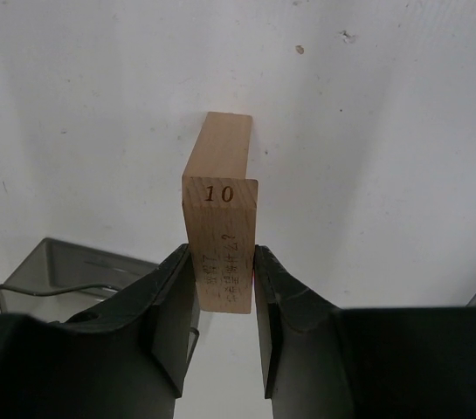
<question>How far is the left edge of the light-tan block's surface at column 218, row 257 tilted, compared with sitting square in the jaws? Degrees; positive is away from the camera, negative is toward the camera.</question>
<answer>4</answer>
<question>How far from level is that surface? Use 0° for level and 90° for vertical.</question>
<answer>5°.</answer>
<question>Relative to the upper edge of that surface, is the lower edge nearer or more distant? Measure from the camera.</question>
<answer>More distant.</answer>
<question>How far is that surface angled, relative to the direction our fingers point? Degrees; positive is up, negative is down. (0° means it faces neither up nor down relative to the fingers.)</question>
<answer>9</answer>
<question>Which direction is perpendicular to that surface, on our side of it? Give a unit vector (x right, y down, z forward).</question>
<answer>x=-0.06, y=0.65, z=-0.76</answer>
